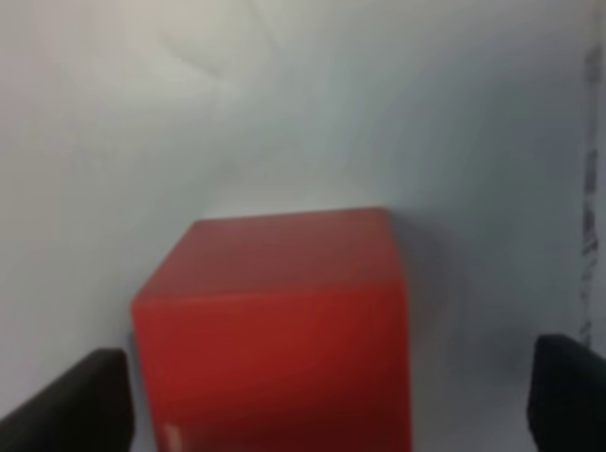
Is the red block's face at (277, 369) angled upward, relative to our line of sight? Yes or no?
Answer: no
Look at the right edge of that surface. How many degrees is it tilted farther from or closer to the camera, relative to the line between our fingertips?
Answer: 1 degree closer
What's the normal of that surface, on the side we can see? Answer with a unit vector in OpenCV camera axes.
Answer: [-0.01, 0.27, -0.96]
